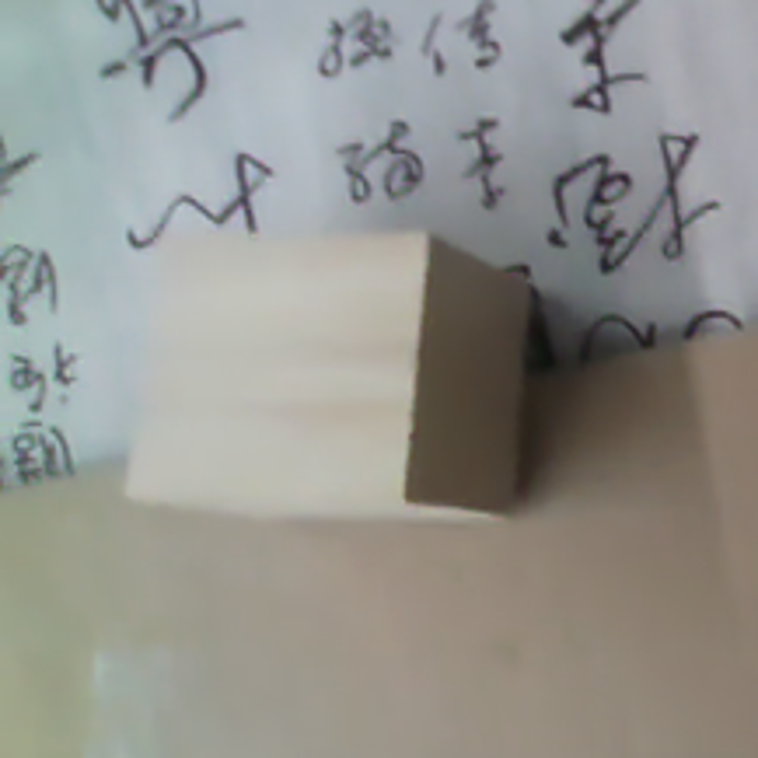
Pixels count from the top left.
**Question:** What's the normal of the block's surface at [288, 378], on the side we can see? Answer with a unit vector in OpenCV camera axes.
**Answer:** x=-0.43, y=-0.11, z=-0.89

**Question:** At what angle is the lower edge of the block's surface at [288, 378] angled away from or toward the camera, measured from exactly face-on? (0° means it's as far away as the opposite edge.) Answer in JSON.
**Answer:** {"direction": "toward", "degrees": 7}

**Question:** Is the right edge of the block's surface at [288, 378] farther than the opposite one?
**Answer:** no

